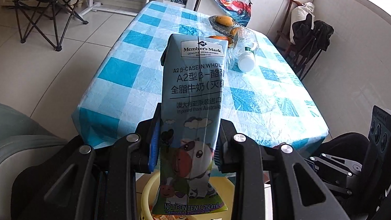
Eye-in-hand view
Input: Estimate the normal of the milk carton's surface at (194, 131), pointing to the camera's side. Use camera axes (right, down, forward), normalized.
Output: [-0.12, 0.01, -0.99]
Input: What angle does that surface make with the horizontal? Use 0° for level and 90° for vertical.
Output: 47 degrees
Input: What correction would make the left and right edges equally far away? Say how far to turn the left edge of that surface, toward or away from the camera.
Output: Turn it 7 degrees toward the camera
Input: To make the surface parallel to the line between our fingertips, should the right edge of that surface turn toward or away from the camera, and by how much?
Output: Turn it 12 degrees away from the camera
